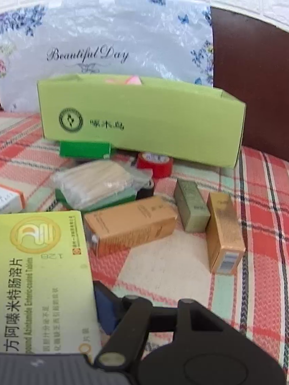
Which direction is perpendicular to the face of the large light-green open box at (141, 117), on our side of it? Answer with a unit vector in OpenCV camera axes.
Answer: x=-0.15, y=0.50, z=-0.85
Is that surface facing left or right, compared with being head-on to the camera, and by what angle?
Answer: 8 deg left
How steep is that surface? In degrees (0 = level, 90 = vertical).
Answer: 87 deg
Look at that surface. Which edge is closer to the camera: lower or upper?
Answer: the upper edge
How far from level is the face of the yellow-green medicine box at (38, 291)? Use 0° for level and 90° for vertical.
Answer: 4 deg
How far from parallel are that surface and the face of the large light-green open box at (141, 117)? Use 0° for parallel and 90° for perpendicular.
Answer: 86 deg
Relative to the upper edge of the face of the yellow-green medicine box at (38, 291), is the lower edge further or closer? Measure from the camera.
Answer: closer
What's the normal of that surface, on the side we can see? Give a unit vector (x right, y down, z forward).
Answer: x=0.19, y=-0.79, z=-0.58
